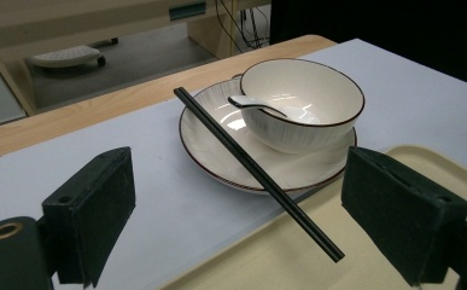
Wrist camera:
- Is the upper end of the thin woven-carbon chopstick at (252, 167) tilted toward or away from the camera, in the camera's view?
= away
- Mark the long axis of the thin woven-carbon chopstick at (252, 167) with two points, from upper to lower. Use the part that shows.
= (176, 87) and (340, 259)
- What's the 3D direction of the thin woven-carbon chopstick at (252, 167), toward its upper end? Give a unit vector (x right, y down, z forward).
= [-0.58, -0.60, 0.55]
